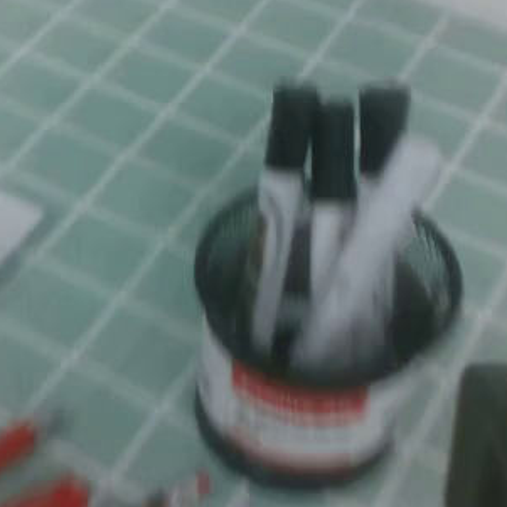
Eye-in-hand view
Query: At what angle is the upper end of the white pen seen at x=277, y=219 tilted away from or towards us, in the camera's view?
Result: 2° away
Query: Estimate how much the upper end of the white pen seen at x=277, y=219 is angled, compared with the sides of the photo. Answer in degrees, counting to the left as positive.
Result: -7
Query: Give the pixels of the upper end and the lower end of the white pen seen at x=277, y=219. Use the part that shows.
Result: x=294, y=85 and x=262, y=352
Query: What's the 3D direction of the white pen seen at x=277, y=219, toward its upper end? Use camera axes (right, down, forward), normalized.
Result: x=0.12, y=-0.99, z=0.00
